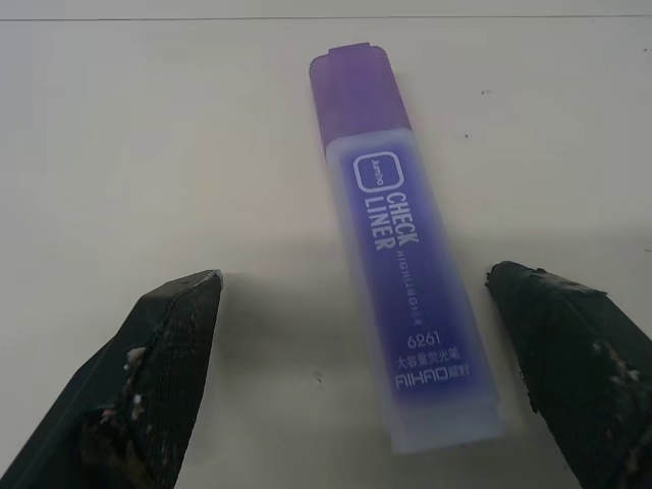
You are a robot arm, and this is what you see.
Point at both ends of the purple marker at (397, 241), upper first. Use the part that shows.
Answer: (344, 44) and (451, 444)
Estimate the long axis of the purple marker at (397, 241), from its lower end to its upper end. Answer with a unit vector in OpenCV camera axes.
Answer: [-0.17, -0.90, 0.40]
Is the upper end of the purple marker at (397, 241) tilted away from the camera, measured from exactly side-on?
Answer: Yes.
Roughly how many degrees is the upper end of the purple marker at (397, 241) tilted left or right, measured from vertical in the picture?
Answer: Left by 15°.
